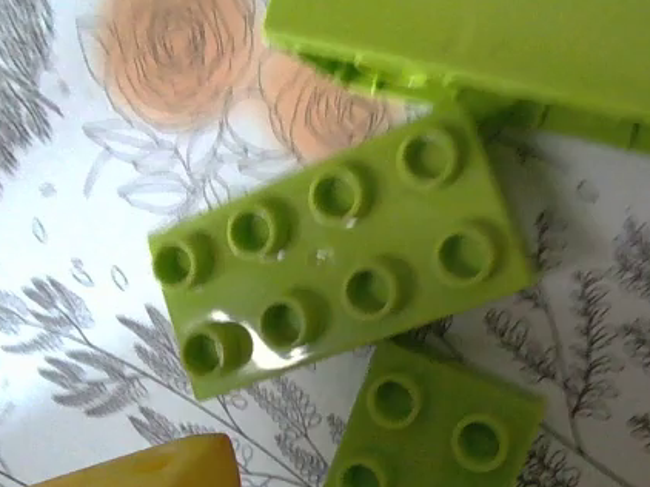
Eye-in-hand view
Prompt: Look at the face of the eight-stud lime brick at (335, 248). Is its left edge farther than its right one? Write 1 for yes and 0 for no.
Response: 1

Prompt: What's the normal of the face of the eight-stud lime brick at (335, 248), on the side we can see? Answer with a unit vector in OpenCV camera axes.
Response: x=-0.42, y=0.00, z=-0.91

